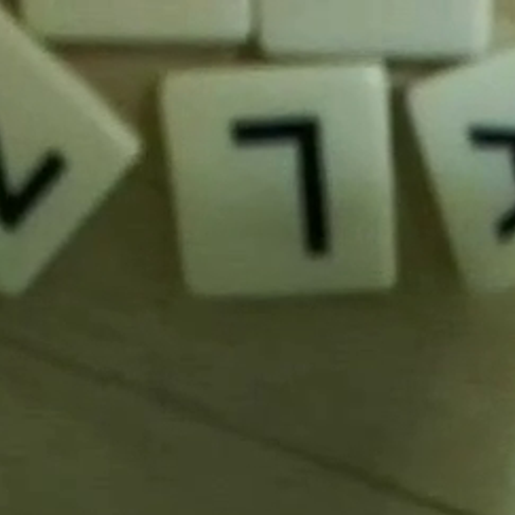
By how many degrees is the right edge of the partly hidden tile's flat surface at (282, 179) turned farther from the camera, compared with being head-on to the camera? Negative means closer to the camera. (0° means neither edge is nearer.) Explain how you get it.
Normal (right, down, forward): [-0.09, 0.27, -0.96]
Result: -4
